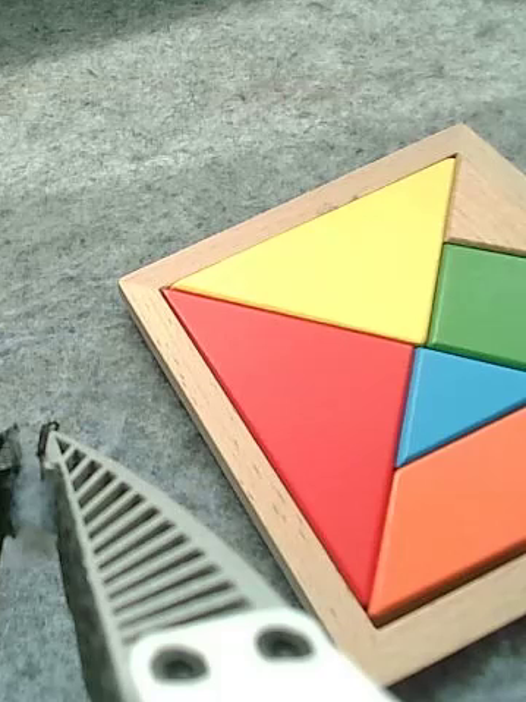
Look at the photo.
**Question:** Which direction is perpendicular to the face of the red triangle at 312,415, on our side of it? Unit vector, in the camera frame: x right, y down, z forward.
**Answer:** x=0.05, y=-0.48, z=-0.88

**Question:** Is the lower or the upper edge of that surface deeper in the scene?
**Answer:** the upper edge

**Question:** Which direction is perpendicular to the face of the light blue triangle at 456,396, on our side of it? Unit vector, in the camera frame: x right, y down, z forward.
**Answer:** x=0.06, y=-0.48, z=-0.88

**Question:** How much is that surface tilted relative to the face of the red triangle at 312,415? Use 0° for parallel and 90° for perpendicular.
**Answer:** 1 degree

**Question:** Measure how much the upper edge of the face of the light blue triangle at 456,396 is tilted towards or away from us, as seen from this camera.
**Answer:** away from us by 26 degrees

